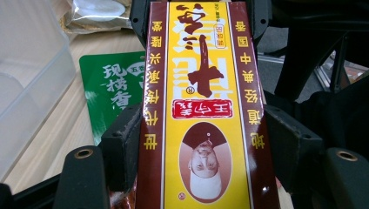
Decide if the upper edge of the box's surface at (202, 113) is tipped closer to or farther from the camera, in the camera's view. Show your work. Normal (right, down, forward): (0.00, -0.34, -0.94)
Result: farther from the camera
